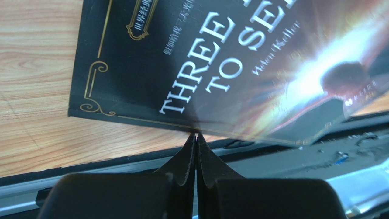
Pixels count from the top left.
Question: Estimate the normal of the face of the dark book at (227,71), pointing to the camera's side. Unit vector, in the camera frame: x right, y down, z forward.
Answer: (0.23, 0.67, -0.71)

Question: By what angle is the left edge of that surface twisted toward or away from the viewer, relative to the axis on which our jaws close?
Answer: 14° toward

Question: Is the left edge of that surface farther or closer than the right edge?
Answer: closer

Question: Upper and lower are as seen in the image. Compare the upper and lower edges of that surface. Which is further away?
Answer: lower

